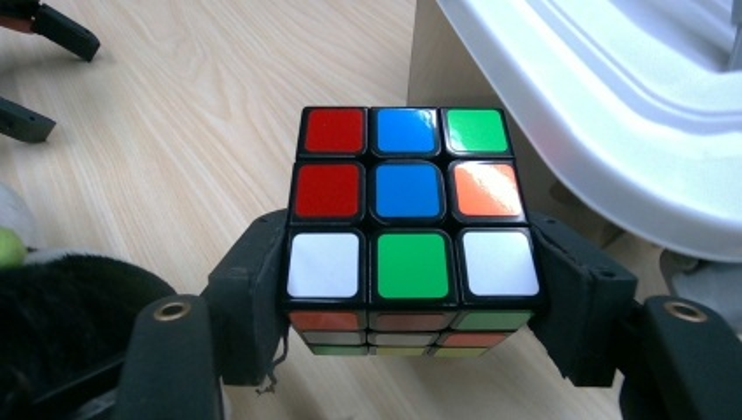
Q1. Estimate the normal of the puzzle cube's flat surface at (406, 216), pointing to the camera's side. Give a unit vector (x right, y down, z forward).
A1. (-0.01, -0.42, -0.91)

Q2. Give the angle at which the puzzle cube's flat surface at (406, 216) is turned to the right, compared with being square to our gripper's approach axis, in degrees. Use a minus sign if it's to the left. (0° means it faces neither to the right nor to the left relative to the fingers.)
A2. -1

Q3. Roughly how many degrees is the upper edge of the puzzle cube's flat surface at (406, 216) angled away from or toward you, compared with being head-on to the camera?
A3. 24 deg away

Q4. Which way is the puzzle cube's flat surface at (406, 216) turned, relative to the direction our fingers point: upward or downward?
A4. up

